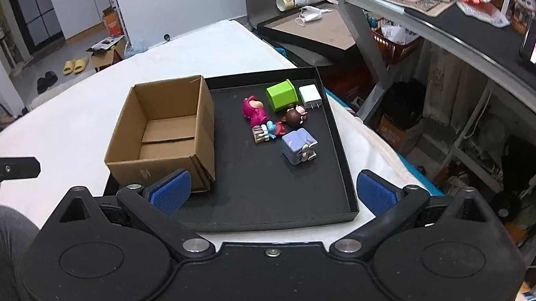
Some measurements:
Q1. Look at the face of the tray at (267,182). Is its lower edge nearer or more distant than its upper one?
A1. nearer

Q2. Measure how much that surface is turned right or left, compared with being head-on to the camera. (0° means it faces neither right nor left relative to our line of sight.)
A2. left by 5 deg

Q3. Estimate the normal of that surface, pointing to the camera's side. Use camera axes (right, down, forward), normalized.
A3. [-0.08, -0.60, -0.80]

